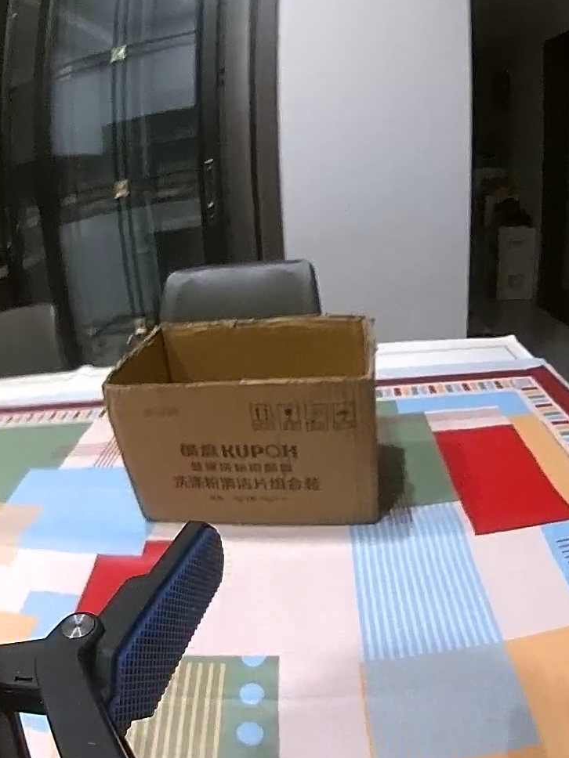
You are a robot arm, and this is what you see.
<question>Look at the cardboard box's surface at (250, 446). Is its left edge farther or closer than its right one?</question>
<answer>farther</answer>
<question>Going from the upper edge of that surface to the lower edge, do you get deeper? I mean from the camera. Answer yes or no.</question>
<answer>yes</answer>
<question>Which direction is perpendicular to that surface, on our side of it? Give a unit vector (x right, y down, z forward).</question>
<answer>[-0.16, 0.45, -0.88]</answer>
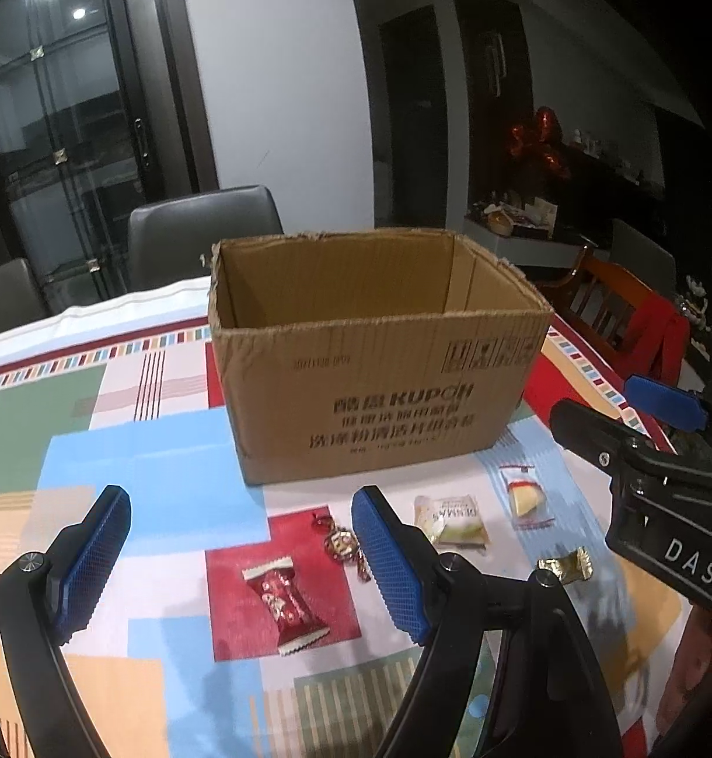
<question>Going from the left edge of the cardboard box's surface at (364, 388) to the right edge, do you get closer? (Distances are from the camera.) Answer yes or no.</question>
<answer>no</answer>
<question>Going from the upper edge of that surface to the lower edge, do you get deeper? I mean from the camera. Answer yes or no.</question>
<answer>yes</answer>
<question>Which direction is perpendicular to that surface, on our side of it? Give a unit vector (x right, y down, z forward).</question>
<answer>[0.24, 0.67, -0.70]</answer>
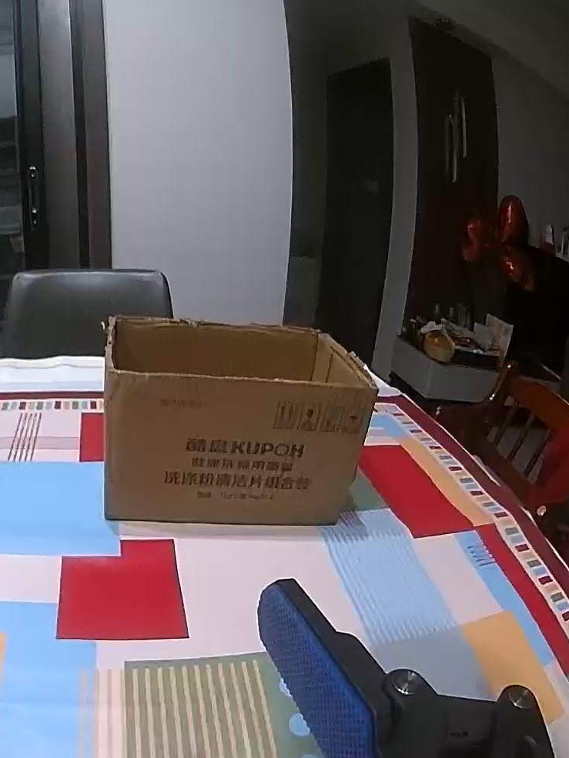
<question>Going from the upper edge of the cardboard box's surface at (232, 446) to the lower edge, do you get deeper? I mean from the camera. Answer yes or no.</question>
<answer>yes</answer>
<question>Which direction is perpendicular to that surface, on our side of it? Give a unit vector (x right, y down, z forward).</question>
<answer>[0.26, 0.42, -0.87]</answer>
